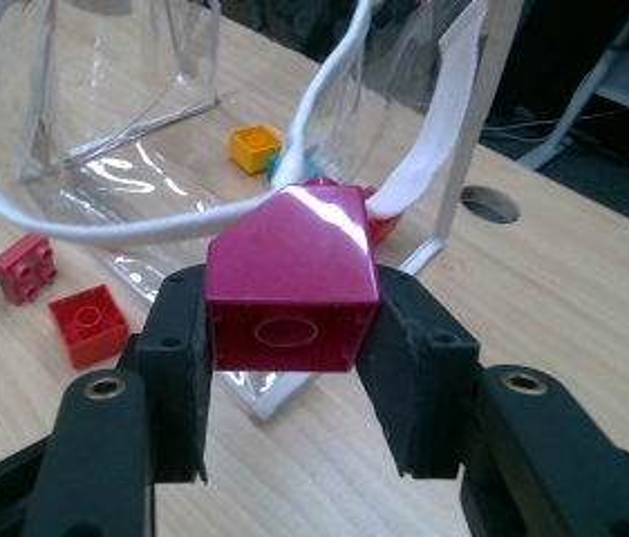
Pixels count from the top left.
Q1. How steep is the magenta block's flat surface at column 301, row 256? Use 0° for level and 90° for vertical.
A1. 15°

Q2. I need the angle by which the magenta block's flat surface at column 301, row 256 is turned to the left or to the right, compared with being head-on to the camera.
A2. 6° right

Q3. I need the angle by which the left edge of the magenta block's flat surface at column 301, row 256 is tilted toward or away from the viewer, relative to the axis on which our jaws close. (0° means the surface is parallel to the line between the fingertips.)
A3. 1° away

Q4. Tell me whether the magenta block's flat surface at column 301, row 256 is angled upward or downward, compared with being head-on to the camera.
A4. up

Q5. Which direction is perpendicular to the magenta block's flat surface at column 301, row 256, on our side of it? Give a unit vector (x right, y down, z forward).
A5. x=0.11, y=-0.51, z=-0.85

